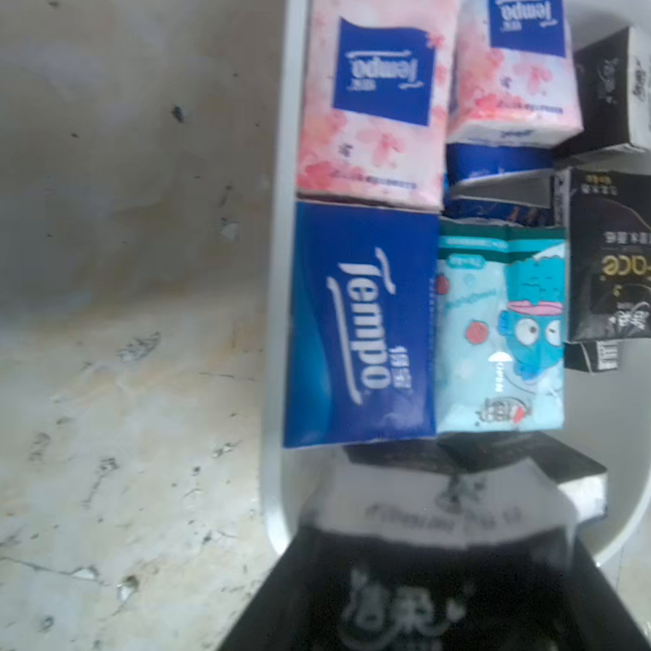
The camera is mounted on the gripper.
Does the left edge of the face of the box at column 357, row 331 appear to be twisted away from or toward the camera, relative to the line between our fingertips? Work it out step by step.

Normal (right, down, forward): [0.14, 0.08, -0.99]
Line between the fingertips: [0.97, 0.01, -0.23]
Result: toward

